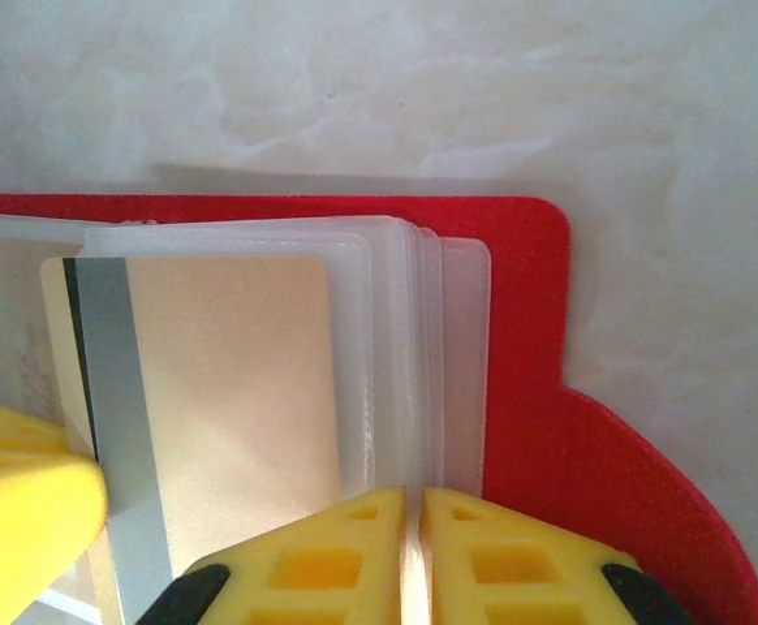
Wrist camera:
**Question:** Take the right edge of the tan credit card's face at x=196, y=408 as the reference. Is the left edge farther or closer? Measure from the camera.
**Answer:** farther

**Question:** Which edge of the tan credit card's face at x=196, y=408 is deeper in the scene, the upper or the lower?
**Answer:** lower

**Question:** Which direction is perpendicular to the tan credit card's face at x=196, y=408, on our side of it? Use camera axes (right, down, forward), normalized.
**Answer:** [-0.32, 0.17, -0.93]

